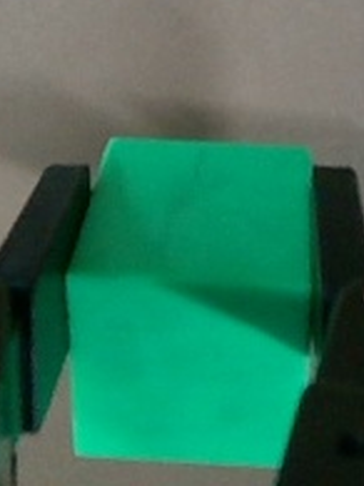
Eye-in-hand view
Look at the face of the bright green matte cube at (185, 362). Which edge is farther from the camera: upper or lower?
lower
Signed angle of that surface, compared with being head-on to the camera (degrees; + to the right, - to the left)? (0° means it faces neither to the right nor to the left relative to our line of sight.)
-7
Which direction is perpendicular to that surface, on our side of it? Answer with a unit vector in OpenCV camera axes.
[-0.10, 0.60, -0.80]
